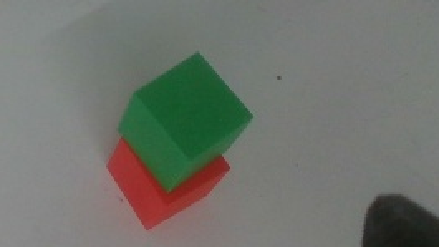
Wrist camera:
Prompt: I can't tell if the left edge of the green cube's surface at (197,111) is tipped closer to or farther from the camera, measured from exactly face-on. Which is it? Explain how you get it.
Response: Normal (right, down, forward): [0.25, -0.42, -0.87]
Result: Closer

